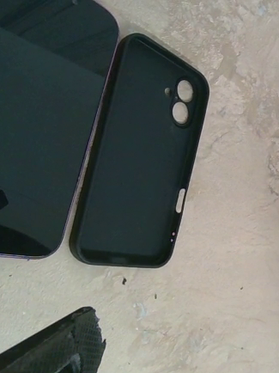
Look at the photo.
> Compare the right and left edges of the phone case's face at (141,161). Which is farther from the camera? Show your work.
Normal (right, down, forward): x=0.59, y=0.06, z=-0.81
Result: The right edge
